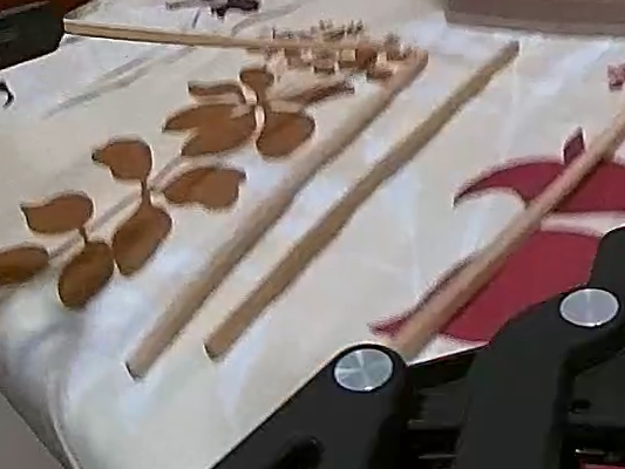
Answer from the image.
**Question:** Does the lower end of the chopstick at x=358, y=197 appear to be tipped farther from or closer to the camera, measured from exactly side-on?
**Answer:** Closer to the camera.

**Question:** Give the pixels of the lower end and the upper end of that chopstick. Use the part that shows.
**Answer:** x=208, y=354 and x=517, y=42

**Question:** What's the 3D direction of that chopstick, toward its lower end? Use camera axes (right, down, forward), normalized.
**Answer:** (-0.64, 0.62, -0.47)

